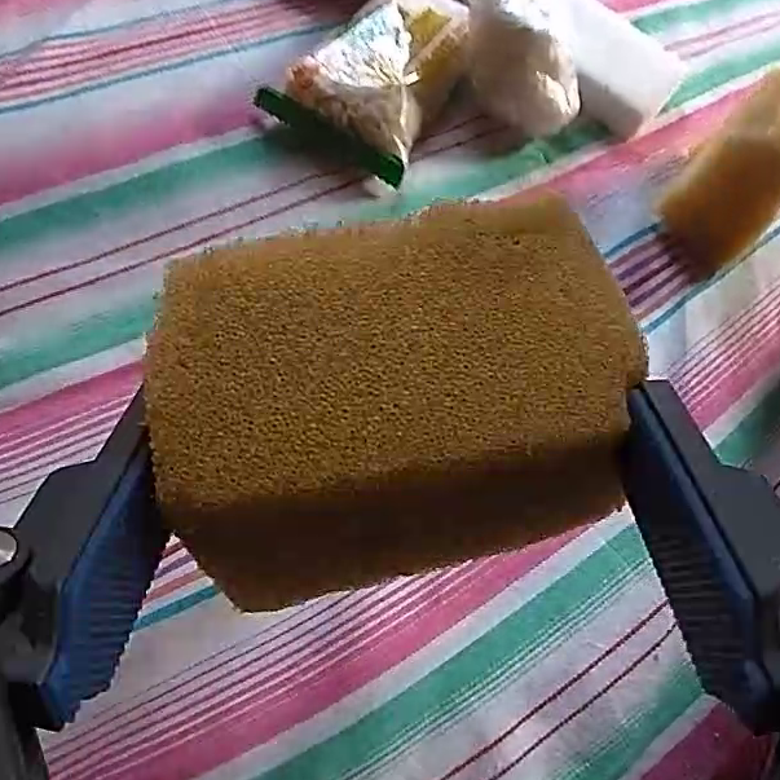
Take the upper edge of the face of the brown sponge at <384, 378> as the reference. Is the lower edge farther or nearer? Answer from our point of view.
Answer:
Nearer.
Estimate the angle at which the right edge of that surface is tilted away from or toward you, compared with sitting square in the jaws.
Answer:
Away from me by 3 deg.
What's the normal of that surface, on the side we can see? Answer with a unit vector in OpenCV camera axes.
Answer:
(0.05, -0.50, -0.86)
